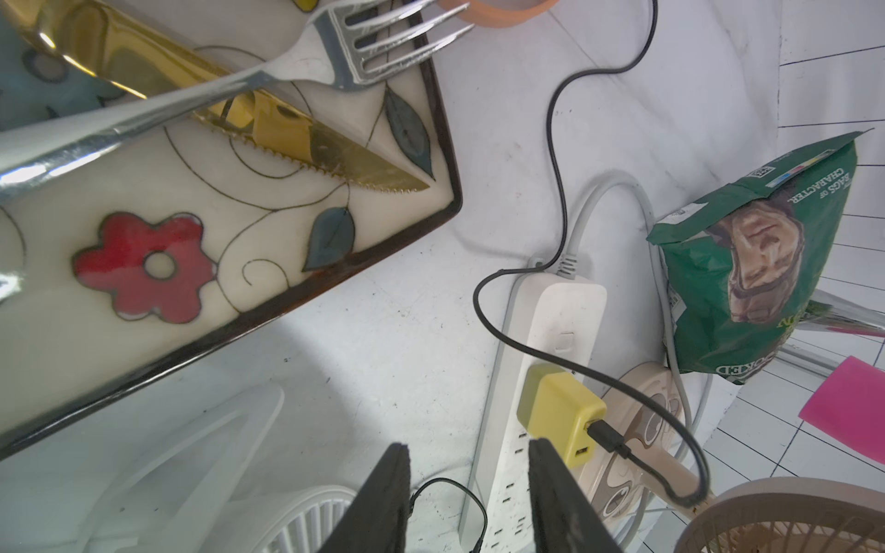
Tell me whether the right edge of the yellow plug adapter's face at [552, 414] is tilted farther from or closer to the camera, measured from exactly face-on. closer
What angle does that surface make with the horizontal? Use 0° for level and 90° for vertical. 88 degrees
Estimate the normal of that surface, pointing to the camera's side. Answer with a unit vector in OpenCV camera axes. x=-0.87, y=-0.05, z=-0.49
